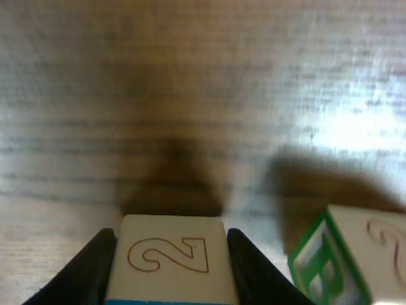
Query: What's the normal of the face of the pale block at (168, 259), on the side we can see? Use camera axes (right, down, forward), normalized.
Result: (0.11, -0.88, -0.45)
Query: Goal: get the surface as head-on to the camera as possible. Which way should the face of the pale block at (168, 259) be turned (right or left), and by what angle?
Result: Turn it 5 degrees left.
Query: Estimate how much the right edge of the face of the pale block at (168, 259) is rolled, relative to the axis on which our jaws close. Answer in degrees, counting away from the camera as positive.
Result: 4
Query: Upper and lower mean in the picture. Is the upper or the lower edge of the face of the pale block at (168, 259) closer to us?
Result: The lower edge.
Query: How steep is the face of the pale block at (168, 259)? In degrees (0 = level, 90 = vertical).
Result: 80 degrees.
